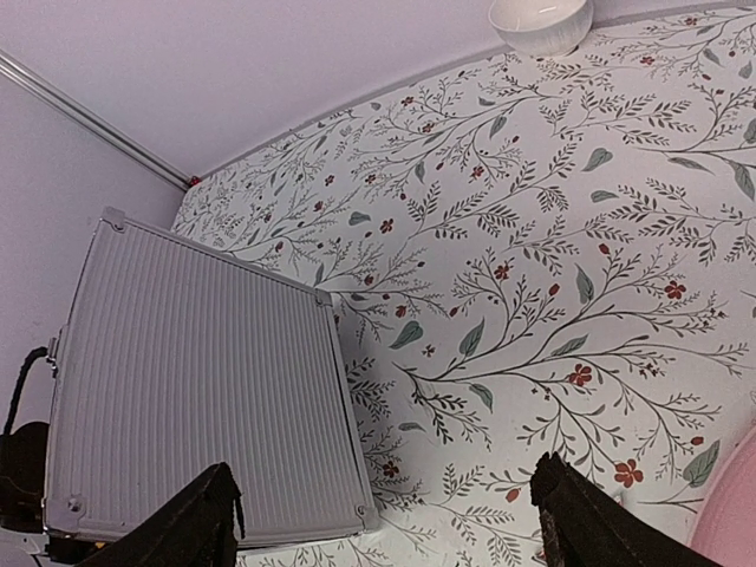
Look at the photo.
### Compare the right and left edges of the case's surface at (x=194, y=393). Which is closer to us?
the left edge

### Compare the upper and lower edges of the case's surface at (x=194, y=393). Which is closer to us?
the lower edge

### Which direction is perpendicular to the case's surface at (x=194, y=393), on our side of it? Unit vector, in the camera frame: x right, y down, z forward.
x=0.69, y=-0.50, z=-0.53

